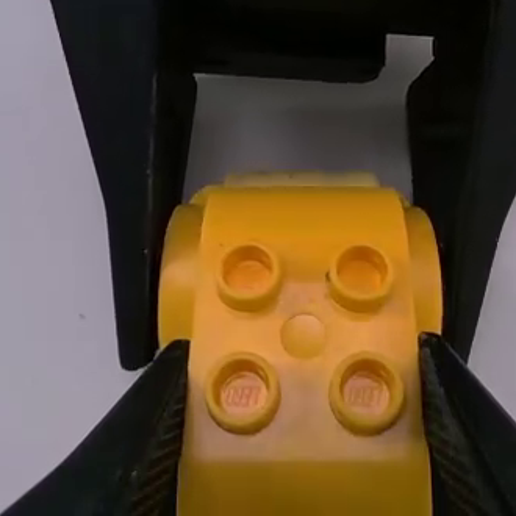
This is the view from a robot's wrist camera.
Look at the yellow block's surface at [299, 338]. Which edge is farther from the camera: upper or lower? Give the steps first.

Normal (right, down, forward): x=-0.05, y=-0.35, z=-0.94
Result: Upper

